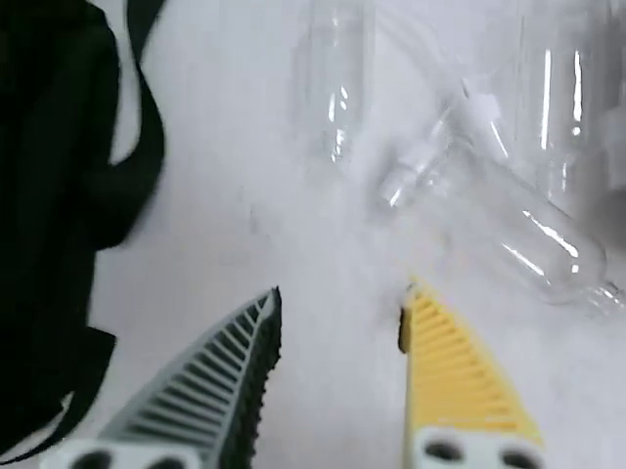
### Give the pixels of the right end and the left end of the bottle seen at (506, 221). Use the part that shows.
(622, 309) and (408, 147)

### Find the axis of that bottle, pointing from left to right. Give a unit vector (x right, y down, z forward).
(0.66, 0.64, -0.38)

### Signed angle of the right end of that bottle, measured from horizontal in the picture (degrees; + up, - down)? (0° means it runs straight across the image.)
-37

